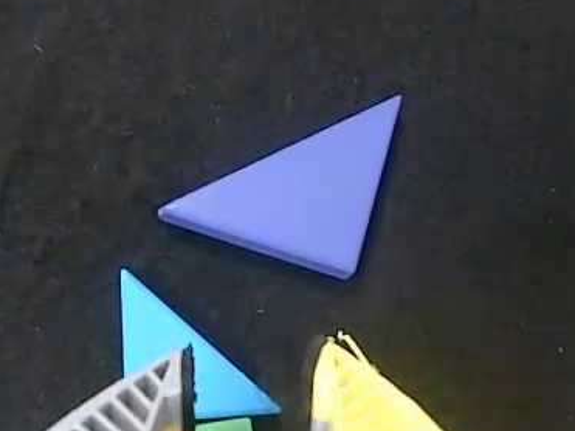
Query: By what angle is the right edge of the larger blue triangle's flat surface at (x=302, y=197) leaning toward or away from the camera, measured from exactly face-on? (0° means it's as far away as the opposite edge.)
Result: 10 degrees away
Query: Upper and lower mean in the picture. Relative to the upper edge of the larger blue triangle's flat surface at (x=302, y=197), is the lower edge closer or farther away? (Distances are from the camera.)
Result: closer
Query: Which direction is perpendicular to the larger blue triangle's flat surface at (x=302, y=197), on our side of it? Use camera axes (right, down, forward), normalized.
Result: x=0.15, y=-0.28, z=-0.95
